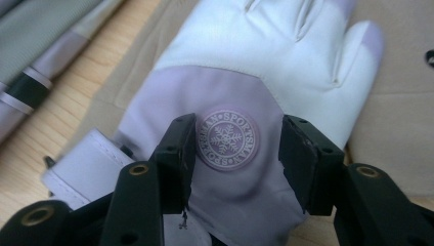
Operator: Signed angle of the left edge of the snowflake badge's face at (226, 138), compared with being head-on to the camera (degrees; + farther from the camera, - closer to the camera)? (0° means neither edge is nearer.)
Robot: -4
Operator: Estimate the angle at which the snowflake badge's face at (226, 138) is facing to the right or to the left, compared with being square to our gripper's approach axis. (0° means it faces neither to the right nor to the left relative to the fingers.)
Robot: to the right by 1°
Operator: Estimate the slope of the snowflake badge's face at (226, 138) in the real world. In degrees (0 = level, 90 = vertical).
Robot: 20°
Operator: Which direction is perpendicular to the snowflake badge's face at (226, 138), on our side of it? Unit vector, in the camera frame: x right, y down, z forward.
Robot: (0.03, -0.10, -0.99)
